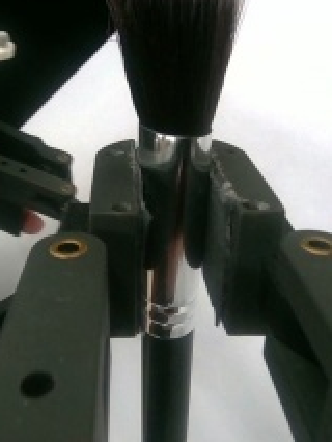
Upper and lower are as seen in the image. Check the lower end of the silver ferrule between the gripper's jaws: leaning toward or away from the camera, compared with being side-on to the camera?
Away
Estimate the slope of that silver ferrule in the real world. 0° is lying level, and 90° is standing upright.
47°
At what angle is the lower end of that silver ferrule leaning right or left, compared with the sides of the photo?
1° left
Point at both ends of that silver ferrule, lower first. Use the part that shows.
(170, 337) and (172, 127)
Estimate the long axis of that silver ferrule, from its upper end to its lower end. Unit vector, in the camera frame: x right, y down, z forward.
x=-0.01, y=0.94, z=0.35
